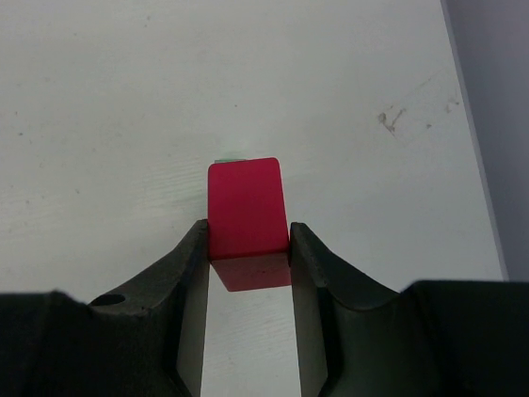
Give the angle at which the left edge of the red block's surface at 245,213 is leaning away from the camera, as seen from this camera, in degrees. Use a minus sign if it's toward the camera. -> 3
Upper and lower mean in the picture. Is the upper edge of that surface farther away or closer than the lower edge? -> Farther away
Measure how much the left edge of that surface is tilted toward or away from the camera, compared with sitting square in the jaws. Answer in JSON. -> {"direction": "away", "degrees": 1}
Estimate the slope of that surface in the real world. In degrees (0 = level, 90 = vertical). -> 27 degrees
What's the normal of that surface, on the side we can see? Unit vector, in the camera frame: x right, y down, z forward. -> (-0.01, -0.46, -0.89)
